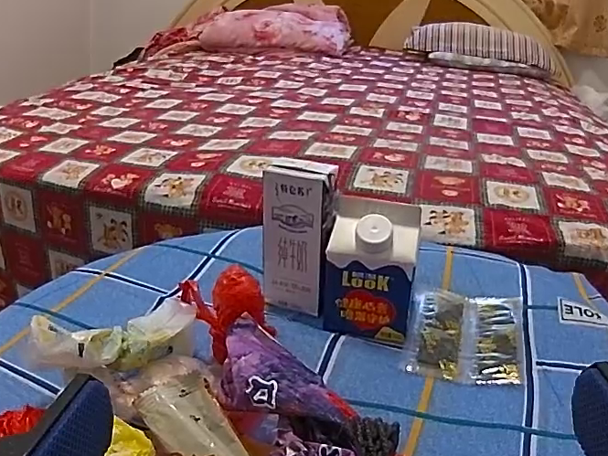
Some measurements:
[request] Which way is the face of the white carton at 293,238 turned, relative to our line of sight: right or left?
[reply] left
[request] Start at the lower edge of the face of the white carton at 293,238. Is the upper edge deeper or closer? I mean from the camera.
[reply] closer
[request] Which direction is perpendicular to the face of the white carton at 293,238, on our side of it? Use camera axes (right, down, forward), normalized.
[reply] (-0.38, 0.36, -0.85)
